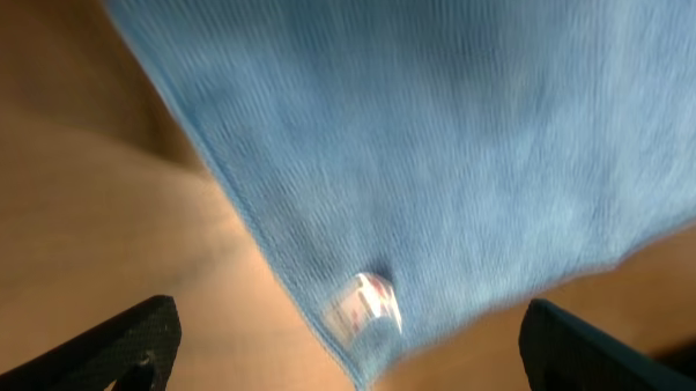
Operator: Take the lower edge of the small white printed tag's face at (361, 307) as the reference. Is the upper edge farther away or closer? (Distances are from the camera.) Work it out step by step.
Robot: Normal (right, down, forward): x=0.22, y=0.49, z=-0.85
Result: Closer.
